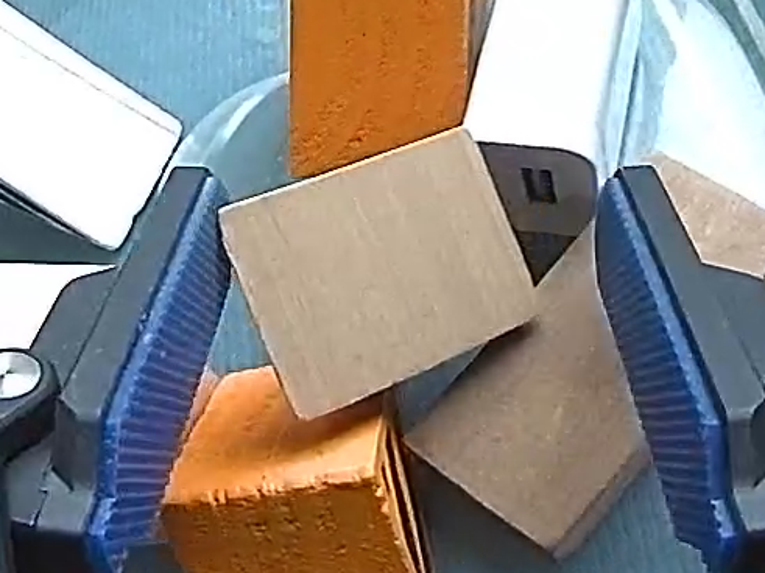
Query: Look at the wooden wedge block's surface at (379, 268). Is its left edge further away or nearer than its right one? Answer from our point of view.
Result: nearer
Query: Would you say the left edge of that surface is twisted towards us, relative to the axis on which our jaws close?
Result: yes
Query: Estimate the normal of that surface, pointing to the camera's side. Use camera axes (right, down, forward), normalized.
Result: x=0.31, y=0.04, z=-0.95
